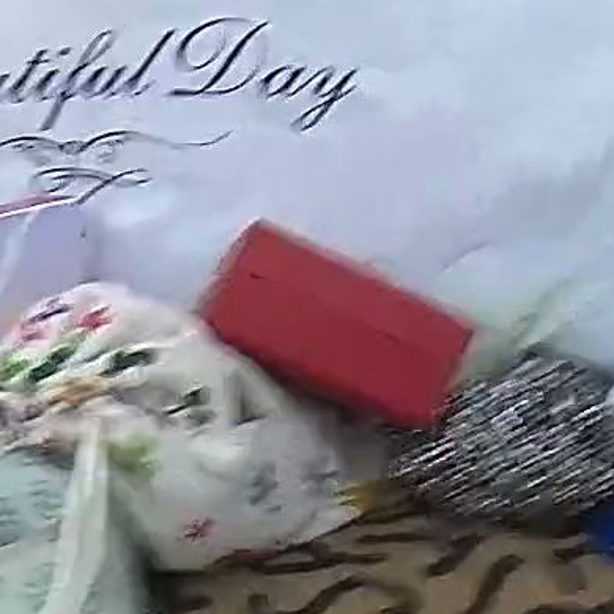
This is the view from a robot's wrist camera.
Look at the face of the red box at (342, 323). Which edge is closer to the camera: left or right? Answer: left
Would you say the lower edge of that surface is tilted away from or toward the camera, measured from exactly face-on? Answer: toward
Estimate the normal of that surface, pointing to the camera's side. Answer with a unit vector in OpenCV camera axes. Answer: x=0.23, y=-0.23, z=-0.95
